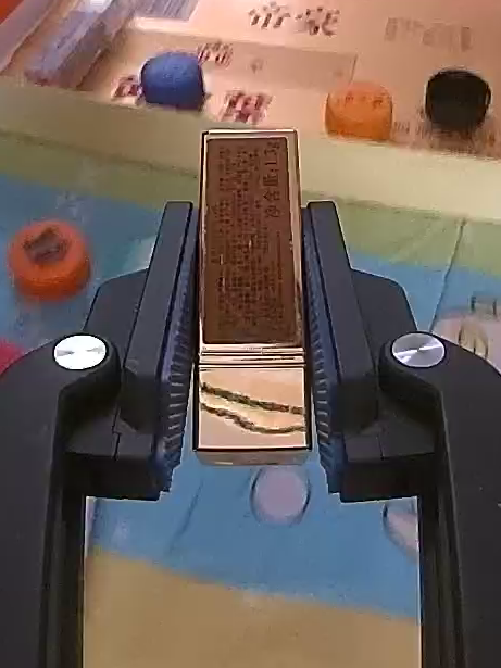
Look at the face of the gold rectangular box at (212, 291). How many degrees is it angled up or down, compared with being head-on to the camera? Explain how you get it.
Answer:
Normal (right, down, forward): [-0.02, -0.43, -0.90]
Result: Up by 29 degrees
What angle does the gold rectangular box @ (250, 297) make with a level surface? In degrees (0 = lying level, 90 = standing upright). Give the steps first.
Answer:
Ends: upper (247, 129); lower (253, 464)
Axis, lower to upper (right, down, forward): [-0.01, -0.90, 0.43]
Up: [-0.01, -0.50, -0.87]
Result: 4 degrees
